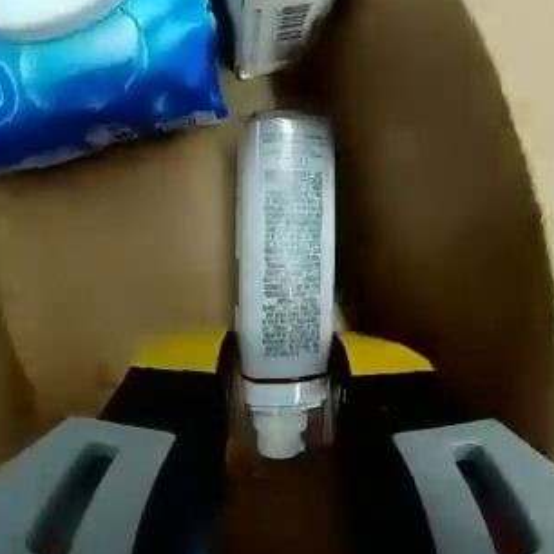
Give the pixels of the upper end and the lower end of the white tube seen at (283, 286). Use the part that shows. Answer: (287, 113) and (278, 457)
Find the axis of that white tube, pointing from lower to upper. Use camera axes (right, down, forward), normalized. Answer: x=0.02, y=-0.99, z=-0.15
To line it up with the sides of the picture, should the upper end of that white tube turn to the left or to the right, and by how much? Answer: turn it left by 1 degree
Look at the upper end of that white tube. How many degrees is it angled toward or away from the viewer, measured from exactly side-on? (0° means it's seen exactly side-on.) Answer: toward by 13 degrees
